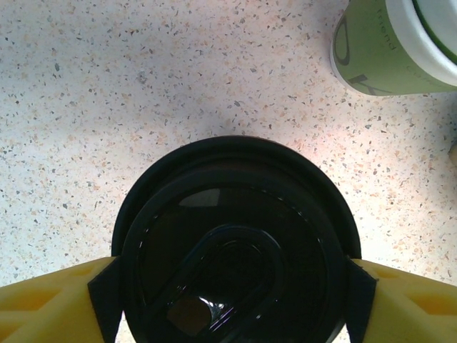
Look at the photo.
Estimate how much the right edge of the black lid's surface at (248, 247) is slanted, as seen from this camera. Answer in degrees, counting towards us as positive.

2

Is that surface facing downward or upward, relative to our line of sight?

Down.

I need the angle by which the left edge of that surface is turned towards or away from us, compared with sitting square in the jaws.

Away by 4 degrees.

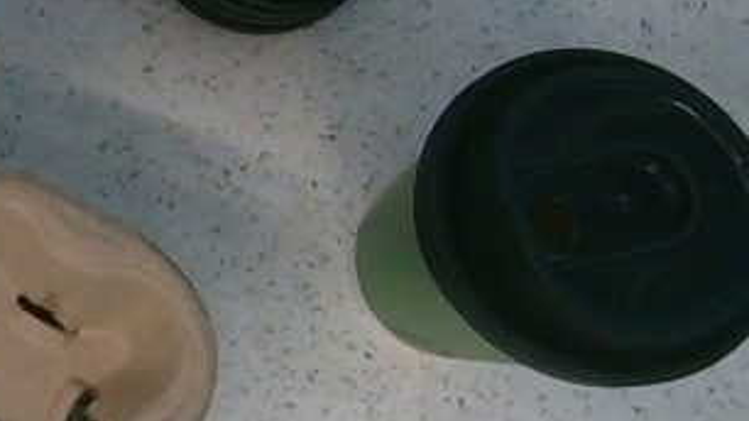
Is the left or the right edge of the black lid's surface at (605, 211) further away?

Right.

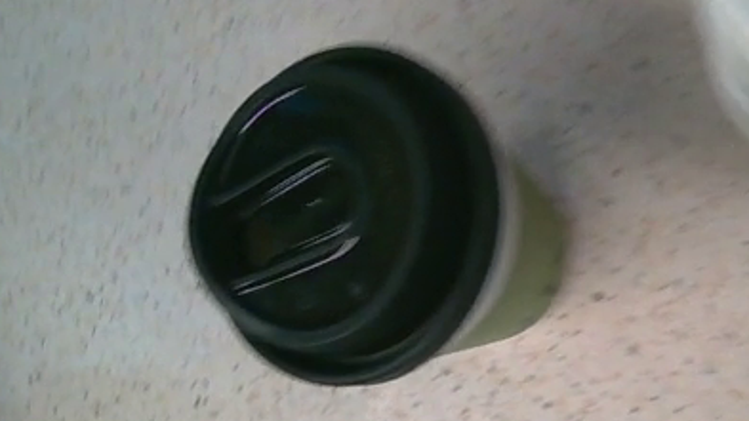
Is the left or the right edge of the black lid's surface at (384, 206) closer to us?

Right.

